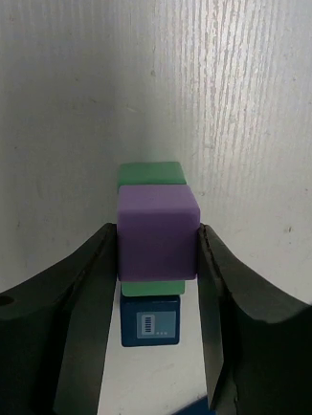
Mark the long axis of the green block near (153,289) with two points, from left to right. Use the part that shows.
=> (122,290) and (184,287)
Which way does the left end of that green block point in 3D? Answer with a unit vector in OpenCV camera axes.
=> x=-1.00, y=0.04, z=-0.03
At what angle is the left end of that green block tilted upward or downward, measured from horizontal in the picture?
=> 3 degrees down
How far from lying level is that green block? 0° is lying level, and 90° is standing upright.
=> 1 degree
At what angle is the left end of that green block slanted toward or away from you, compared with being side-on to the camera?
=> 1 degree toward
